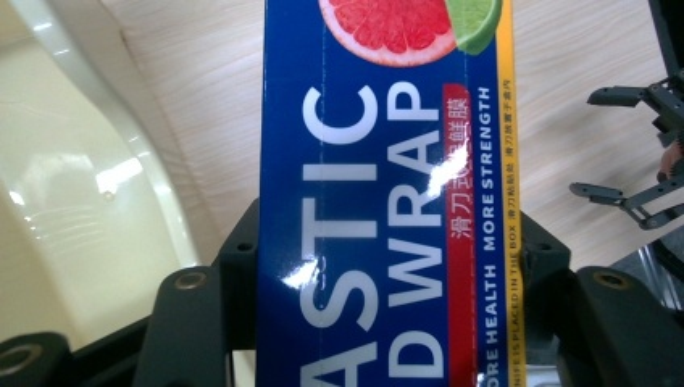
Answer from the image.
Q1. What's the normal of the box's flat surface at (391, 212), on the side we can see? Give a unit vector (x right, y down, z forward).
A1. x=0.03, y=-0.06, z=-1.00

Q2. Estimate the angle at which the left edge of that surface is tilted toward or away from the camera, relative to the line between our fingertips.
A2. toward by 2 degrees

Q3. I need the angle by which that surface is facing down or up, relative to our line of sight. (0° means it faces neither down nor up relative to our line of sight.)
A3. 0 degrees

